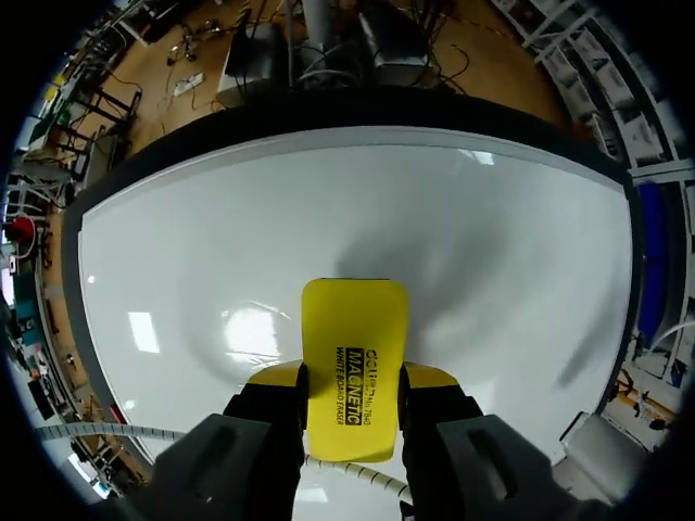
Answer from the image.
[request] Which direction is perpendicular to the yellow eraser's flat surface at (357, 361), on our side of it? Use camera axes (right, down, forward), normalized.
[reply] [-0.03, -0.13, -0.99]
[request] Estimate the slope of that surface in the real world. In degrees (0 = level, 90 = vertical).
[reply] 10°.
